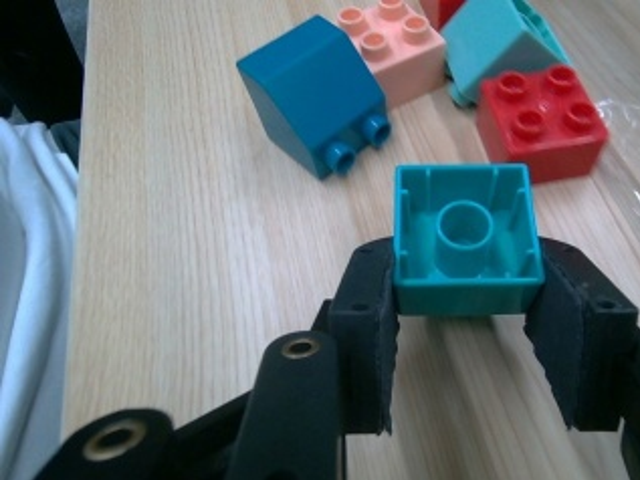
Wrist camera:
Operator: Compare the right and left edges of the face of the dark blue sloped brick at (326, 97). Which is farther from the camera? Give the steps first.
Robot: Normal (right, down, forward): [0.25, 0.11, -0.96]
Result: the right edge
